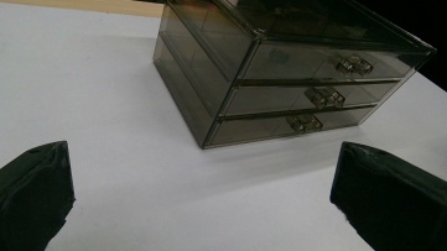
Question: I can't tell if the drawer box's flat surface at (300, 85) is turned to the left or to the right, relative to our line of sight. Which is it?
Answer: to the right

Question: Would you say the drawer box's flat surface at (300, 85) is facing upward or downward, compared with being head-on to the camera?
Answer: downward

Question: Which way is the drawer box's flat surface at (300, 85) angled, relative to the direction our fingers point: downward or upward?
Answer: downward

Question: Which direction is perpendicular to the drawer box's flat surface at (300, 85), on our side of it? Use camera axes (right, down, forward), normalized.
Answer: x=0.47, y=0.69, z=-0.55

